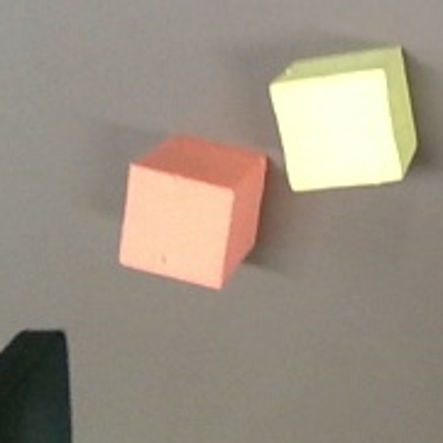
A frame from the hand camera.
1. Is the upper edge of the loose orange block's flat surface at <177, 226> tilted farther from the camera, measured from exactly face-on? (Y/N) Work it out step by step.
Normal (right, down, forward): [-0.32, 0.37, -0.87]
Result: N
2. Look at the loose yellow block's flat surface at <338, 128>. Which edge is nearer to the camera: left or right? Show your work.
Normal (right, down, forward): [-0.33, 0.37, -0.87]
Result: right
